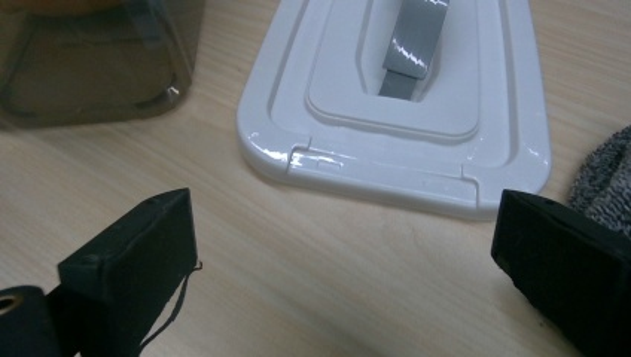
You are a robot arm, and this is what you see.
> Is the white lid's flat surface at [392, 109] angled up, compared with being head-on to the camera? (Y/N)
Y
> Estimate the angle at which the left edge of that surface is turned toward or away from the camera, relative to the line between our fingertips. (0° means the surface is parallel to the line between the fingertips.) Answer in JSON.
{"direction": "toward", "degrees": 3}
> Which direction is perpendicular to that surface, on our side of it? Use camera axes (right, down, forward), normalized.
x=0.06, y=-0.49, z=-0.87
